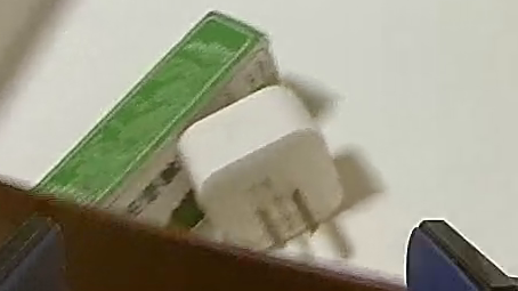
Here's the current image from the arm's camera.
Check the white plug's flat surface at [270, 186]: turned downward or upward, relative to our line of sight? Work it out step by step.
Normal (right, down, forward): (0.38, 0.56, -0.74)
Result: Downward

